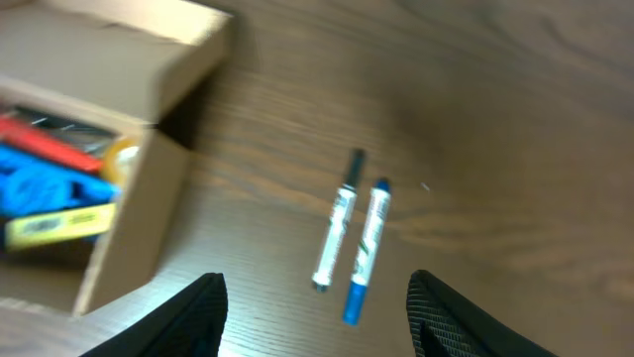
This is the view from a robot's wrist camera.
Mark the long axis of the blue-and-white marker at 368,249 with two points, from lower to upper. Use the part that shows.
348,323 and 386,179
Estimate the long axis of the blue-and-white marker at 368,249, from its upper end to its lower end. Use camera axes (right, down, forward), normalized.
x=-0.29, y=0.93, z=-0.23
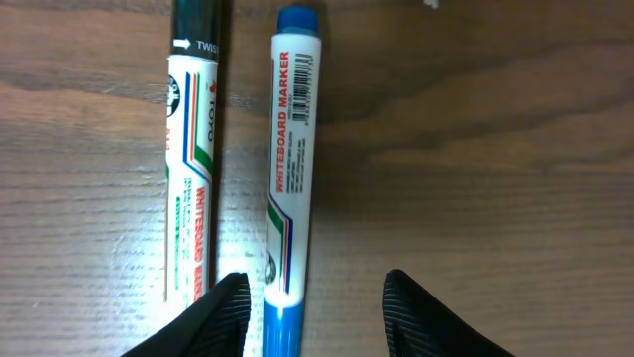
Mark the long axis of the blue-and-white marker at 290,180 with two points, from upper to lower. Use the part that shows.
298,6 and 282,356
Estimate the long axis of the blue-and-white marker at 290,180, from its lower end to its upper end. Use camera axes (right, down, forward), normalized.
x=0.06, y=-0.98, z=-0.20
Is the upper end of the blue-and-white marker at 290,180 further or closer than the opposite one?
closer
